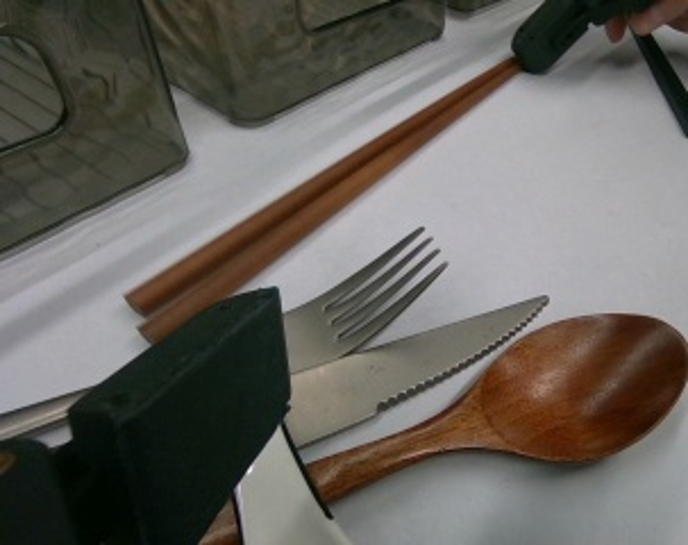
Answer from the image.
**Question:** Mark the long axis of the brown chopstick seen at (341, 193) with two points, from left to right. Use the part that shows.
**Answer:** (147, 337) and (517, 63)

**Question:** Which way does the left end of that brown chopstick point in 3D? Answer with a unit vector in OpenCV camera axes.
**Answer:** (-0.63, 0.59, -0.50)

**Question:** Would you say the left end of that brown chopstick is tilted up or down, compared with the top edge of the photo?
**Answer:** down

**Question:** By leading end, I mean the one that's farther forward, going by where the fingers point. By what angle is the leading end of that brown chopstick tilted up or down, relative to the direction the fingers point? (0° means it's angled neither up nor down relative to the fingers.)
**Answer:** 24° up

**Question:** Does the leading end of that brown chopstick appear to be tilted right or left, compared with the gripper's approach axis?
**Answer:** right

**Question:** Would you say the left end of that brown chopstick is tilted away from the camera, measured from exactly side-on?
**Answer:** no

